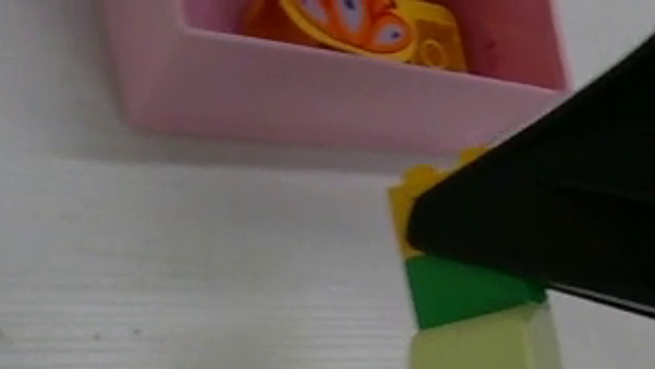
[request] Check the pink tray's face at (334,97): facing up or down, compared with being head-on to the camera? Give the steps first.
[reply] Normal (right, down, forward): [0.16, 0.94, -0.31]
Result: down
